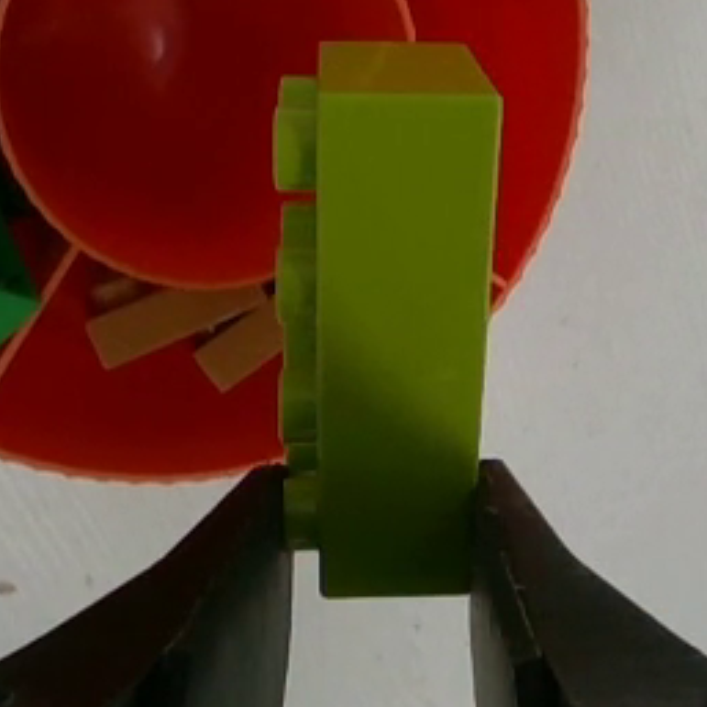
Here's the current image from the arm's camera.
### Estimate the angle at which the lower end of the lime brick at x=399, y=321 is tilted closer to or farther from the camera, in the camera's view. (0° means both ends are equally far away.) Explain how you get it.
Ends: lower x=389, y=596; upper x=409, y=44
Axis, upper to lower (right, down, forward): x=-0.02, y=0.90, z=0.43
Result: Farther by 25 degrees

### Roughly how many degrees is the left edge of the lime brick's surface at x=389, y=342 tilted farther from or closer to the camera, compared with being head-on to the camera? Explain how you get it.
Normal (right, down, forward): x=0.06, y=0.43, z=-0.90
Result: Closer by 6 degrees

